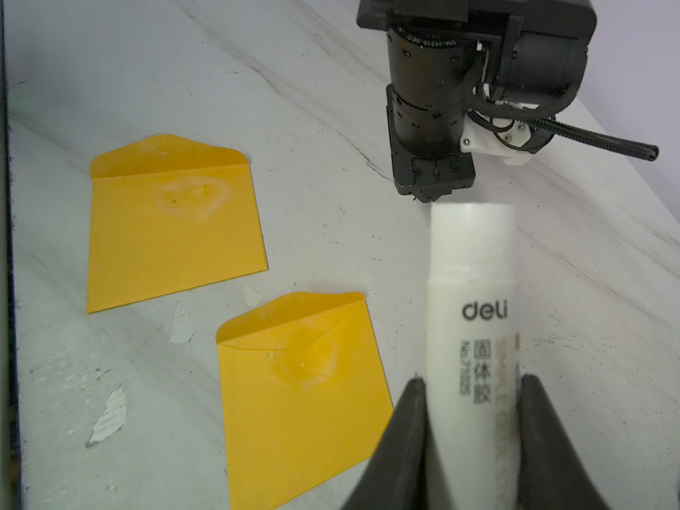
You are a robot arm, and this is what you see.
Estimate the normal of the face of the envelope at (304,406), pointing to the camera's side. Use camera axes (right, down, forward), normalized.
(0.04, -0.42, -0.91)
